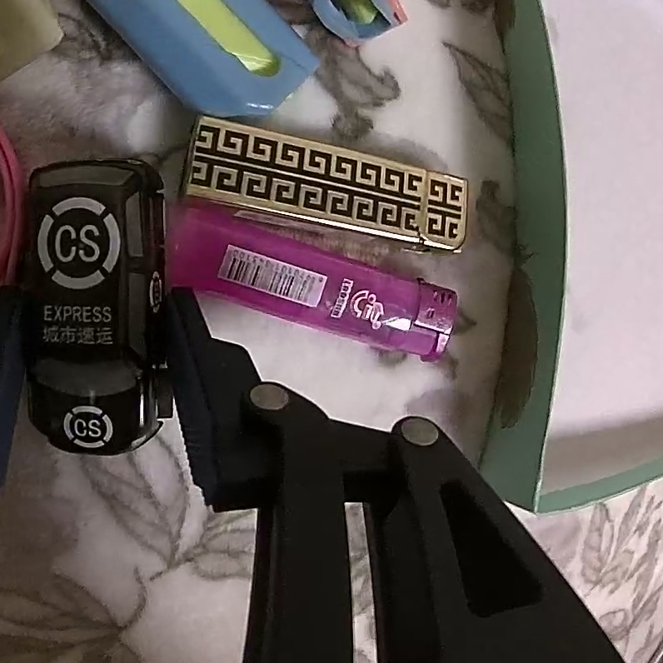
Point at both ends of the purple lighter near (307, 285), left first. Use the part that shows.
(163, 235) and (451, 333)
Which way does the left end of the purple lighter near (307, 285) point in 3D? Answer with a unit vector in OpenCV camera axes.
x=-0.88, y=-0.29, z=-0.38
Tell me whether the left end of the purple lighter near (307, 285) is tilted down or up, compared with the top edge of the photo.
Up.
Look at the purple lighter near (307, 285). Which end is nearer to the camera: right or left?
The left end.
